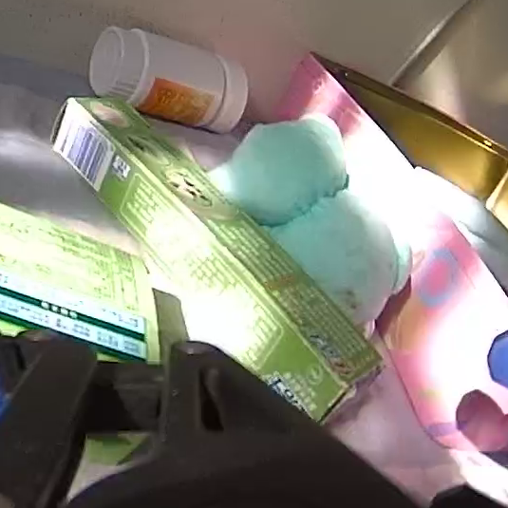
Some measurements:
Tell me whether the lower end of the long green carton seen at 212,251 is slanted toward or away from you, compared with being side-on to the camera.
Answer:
toward
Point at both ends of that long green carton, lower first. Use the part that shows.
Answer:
343,406 and 66,104
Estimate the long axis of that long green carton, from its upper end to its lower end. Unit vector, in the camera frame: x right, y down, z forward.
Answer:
(0.67, 0.65, -0.37)
